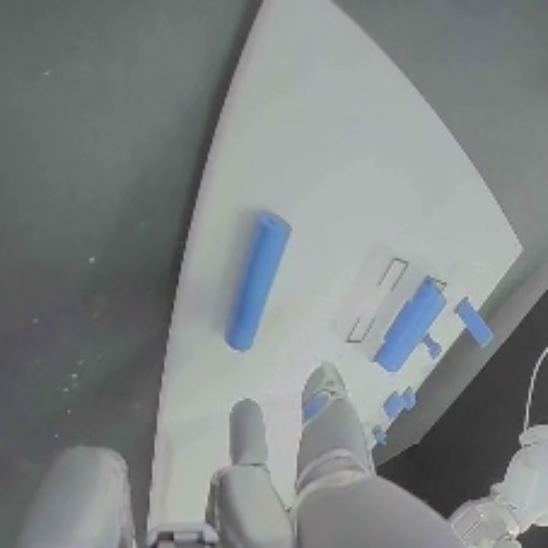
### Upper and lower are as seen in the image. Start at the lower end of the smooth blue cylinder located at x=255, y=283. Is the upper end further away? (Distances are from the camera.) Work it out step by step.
Ends: upper x=277, y=216; lower x=236, y=349
Axis, lower to upper (right, down, forward): x=0.34, y=-0.83, z=-0.44
Result: no

